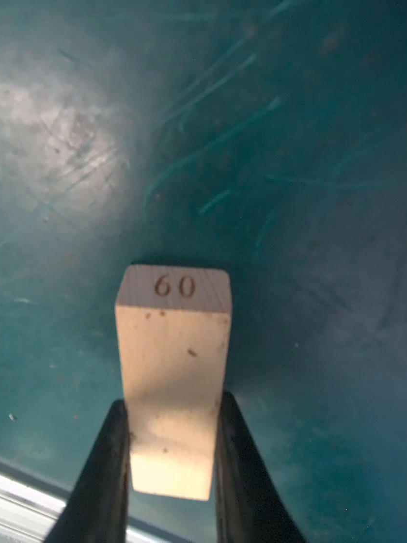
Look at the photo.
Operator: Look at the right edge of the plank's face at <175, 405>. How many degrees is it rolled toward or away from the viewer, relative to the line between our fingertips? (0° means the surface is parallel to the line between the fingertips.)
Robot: 4 degrees toward
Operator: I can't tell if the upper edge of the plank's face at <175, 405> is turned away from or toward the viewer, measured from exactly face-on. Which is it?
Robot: toward
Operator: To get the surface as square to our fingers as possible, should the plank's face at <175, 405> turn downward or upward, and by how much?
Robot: turn it 2 degrees up
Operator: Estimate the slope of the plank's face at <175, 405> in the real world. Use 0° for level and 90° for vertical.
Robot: 4 degrees
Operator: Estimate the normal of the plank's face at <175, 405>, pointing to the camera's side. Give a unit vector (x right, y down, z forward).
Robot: [0.06, 0.58, -0.81]
